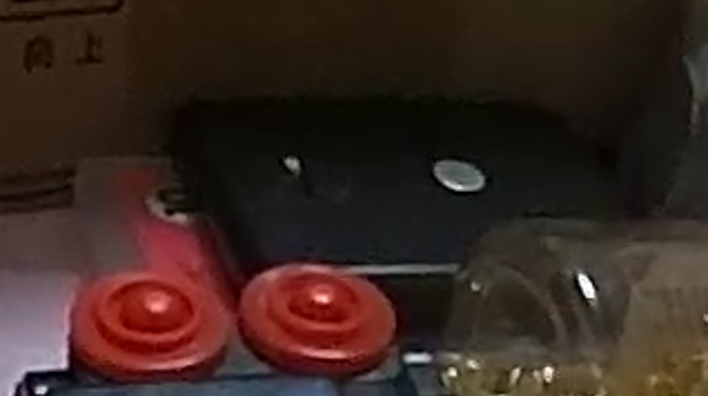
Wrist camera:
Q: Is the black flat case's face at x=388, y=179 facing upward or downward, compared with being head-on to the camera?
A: Upward
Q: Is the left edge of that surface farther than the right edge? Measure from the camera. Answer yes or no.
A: No
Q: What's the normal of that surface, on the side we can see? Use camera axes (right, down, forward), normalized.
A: (0.16, -0.83, -0.53)
